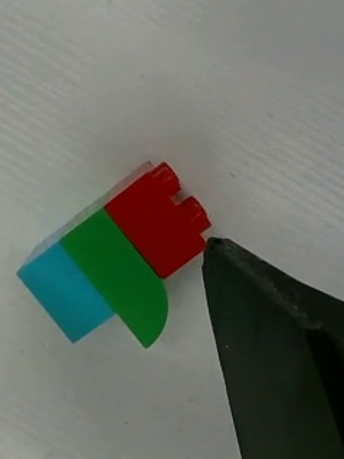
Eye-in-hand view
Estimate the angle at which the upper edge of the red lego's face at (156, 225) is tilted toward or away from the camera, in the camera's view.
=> Toward by 8°.
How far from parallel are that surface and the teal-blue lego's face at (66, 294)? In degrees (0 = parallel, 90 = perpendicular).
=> 14°.
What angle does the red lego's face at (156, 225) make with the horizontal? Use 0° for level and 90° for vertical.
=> 10°.
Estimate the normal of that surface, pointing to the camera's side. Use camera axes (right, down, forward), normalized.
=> [0.17, 0.14, -0.98]
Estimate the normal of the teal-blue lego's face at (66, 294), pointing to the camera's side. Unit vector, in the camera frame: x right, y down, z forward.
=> [-0.02, 0.29, -0.96]
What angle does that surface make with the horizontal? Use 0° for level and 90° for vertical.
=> 5°.
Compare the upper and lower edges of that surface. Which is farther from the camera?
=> Lower.
